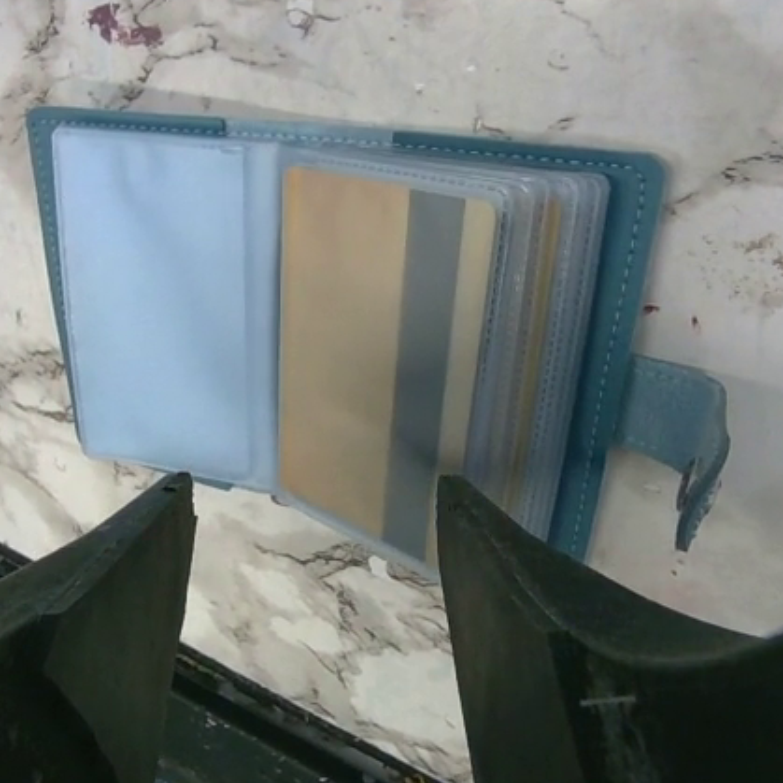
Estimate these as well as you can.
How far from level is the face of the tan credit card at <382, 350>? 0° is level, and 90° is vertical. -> 6 deg
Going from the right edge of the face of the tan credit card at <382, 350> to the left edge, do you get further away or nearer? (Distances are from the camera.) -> further away
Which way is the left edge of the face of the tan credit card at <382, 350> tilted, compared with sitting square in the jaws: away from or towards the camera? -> away
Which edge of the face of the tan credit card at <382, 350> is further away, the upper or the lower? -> lower
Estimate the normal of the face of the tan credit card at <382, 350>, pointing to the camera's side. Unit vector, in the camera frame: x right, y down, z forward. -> [-0.53, 0.31, -0.79]
